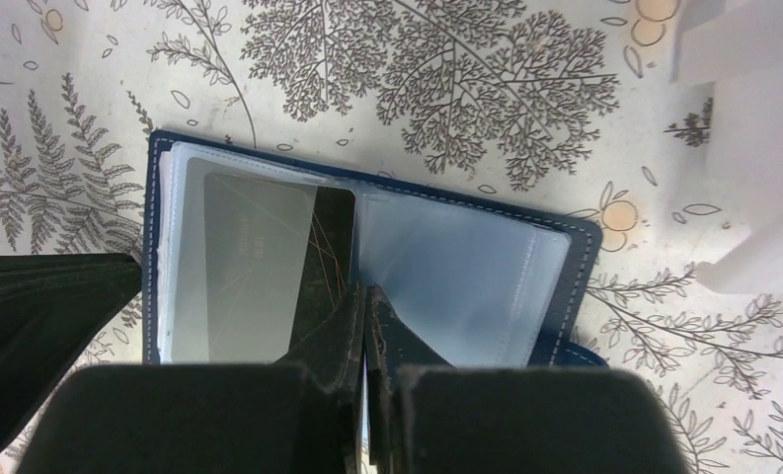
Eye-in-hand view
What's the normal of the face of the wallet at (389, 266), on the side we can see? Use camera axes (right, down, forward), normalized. (-0.16, 0.19, -0.97)
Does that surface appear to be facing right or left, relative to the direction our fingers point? left
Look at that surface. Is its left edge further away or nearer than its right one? further away
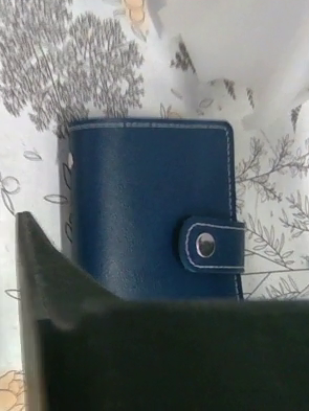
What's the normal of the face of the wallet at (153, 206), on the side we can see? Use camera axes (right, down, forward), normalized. (0.51, 0.01, -0.86)
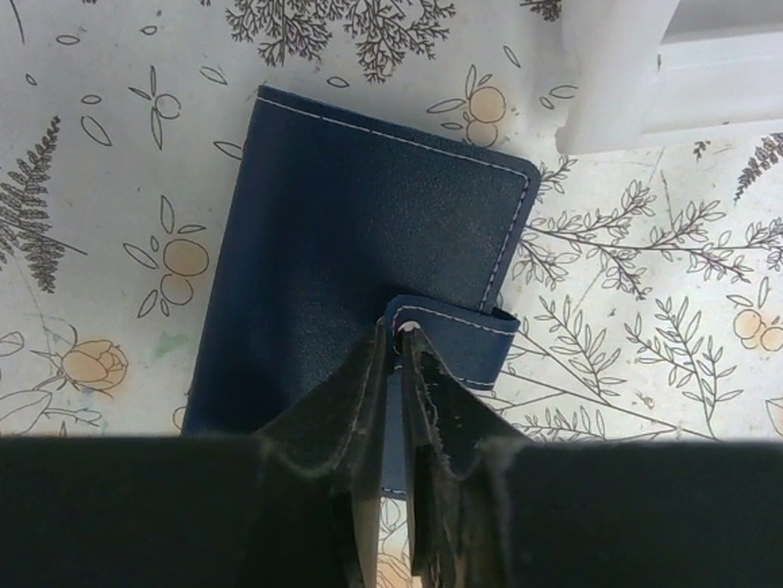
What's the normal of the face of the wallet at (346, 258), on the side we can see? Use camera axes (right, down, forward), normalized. (-0.02, 0.30, -0.96)
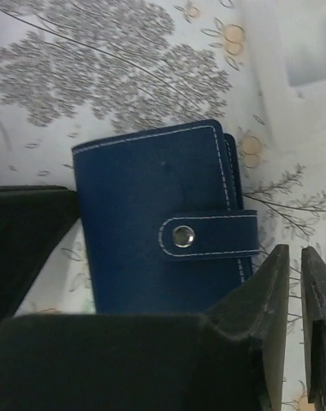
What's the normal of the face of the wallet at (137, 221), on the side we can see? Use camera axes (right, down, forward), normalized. (-0.43, 0.02, -0.90)
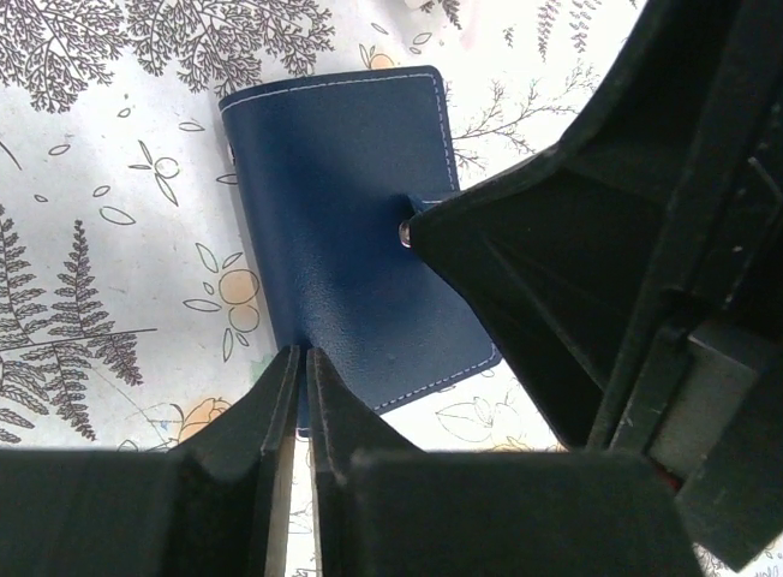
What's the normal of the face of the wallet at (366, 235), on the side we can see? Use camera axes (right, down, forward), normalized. (0.56, 0.04, -0.82)
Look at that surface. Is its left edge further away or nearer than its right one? nearer
